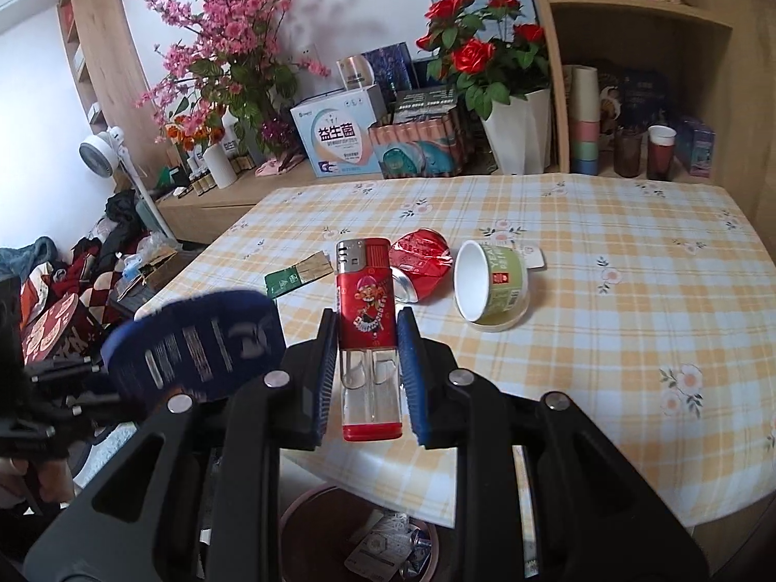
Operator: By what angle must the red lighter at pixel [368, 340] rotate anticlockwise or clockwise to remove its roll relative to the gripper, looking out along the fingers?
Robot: turn it 5° clockwise
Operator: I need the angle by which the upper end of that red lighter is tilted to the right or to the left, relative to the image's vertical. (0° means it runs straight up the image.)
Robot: 4° to the left
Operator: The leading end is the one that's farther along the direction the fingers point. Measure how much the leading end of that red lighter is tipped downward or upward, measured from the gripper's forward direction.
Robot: 51° upward
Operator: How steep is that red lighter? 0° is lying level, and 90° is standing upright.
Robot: 32°
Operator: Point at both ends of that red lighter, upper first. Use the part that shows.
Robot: [361, 238] and [375, 440]
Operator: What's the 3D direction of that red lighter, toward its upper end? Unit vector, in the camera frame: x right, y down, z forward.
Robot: [-0.09, -0.96, 0.26]
